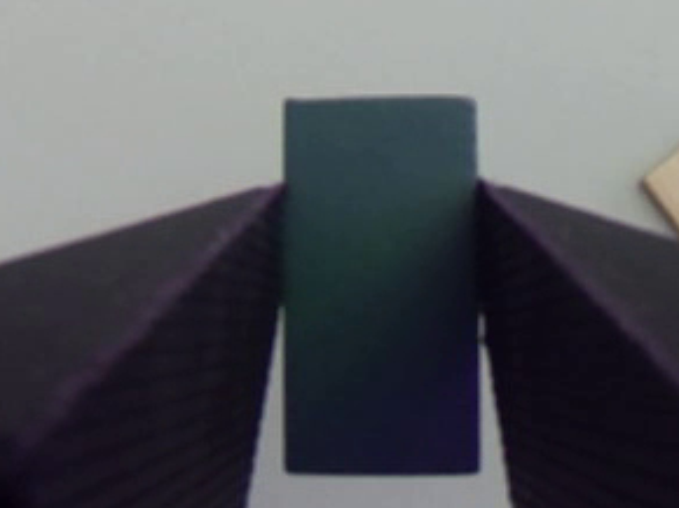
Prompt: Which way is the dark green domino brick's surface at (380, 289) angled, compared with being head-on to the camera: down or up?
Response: Down.

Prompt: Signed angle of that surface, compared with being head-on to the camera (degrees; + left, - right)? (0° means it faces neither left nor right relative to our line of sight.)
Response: 0

